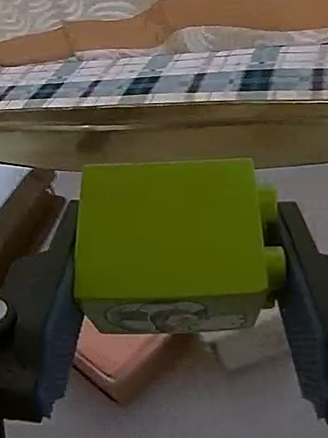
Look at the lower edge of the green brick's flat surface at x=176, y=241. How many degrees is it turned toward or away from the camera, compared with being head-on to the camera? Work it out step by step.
Normal (right, down, forward): x=-0.06, y=-0.38, z=-0.92
Result: 20° toward the camera.
